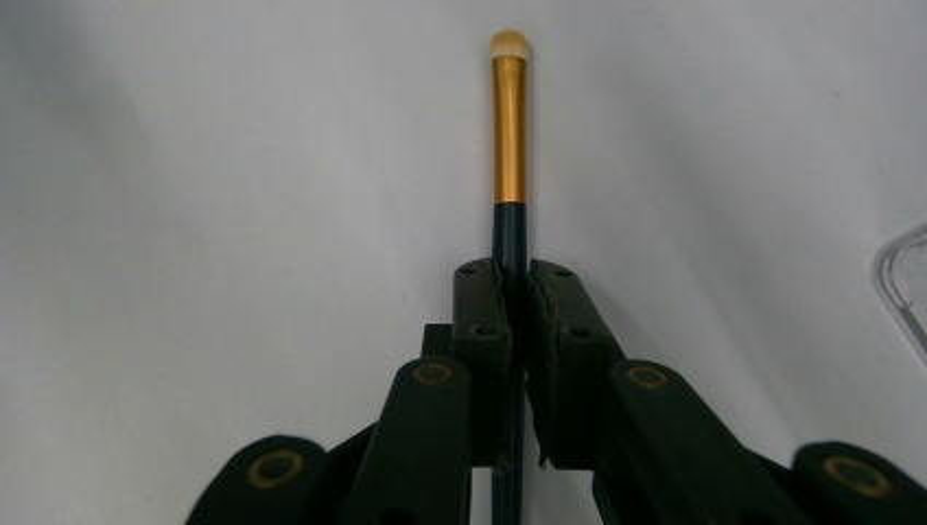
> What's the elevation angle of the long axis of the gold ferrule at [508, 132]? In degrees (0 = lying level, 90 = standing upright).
1°.
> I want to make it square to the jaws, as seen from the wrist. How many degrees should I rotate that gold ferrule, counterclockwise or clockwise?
0°.
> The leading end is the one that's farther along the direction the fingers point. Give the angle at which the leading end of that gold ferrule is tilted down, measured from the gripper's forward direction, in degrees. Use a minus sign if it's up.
-67
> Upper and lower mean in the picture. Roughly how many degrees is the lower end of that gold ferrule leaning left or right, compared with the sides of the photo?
0°.
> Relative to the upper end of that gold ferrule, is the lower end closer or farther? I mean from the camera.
Closer.
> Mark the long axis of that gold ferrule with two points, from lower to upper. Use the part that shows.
[509, 202] and [508, 57]
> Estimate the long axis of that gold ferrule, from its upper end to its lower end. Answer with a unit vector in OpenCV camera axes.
(0.00, 1.00, -0.09)
